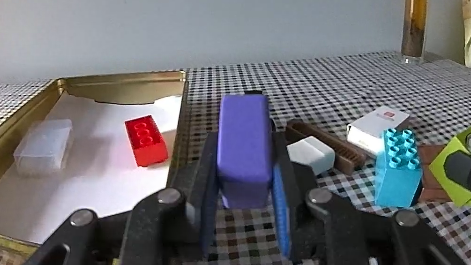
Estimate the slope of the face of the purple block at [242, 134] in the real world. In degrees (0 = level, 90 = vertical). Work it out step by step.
Normal (right, down, forward): x=-0.05, y=-0.50, z=-0.87
Up: x=-0.01, y=-0.85, z=-0.53
Result: 29 degrees
